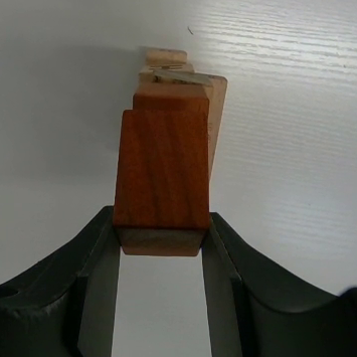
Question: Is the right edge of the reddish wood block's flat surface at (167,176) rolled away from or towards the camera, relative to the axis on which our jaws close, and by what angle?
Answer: 3 deg away from the camera

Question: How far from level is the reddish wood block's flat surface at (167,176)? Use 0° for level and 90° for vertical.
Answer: 44 deg

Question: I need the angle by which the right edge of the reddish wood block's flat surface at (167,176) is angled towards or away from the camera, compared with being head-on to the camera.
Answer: 4 deg away from the camera

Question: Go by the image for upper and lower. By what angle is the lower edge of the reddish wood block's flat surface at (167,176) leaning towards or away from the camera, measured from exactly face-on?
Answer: 21 deg towards the camera

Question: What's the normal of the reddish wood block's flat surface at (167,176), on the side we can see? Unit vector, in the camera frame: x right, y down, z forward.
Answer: (0.09, -0.36, -0.93)

